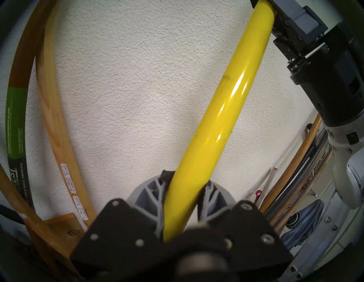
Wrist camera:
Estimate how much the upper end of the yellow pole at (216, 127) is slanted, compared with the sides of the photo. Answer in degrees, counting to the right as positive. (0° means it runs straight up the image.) 25
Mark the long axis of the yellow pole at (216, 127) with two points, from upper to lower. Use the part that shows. (270, 1) and (159, 237)
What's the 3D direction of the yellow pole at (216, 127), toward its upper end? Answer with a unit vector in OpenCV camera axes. [0.45, -0.89, 0.03]
